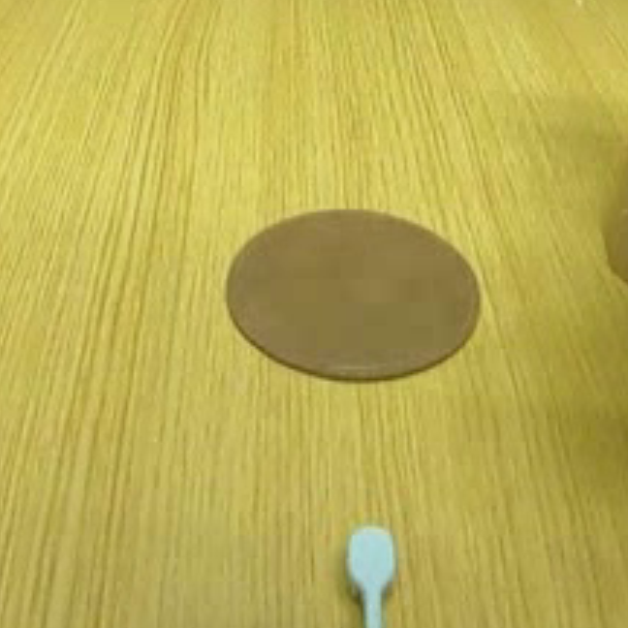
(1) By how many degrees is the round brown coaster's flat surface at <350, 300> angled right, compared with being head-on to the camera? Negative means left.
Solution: 6
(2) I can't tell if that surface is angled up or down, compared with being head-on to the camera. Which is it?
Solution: Up
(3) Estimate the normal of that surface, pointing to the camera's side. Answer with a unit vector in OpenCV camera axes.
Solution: x=0.04, y=-0.70, z=-0.71
